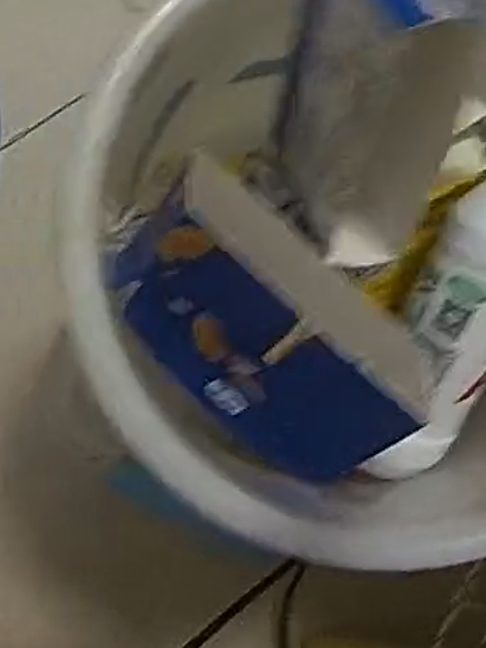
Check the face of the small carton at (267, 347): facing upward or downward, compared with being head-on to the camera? downward
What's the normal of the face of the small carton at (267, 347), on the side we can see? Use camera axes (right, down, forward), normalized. [-0.55, 0.46, -0.70]
